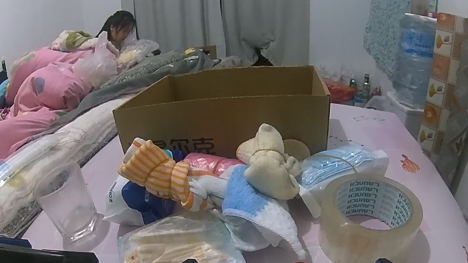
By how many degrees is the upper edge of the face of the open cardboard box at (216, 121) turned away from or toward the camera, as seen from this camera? toward the camera by 22°
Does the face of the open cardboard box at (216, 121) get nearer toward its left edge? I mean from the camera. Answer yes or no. no
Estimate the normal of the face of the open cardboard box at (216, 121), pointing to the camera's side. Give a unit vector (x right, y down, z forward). [-0.23, 0.40, -0.89]
